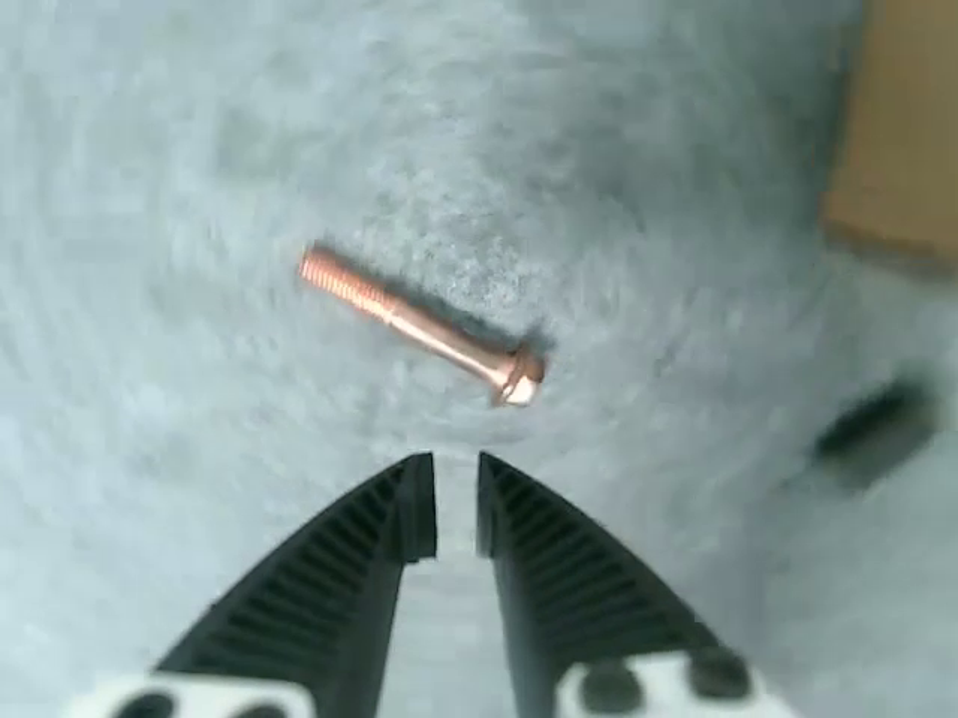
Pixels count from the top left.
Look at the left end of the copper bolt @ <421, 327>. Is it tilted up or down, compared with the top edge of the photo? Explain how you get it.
Ends: left <301, 260>; right <536, 391>
Result: Up
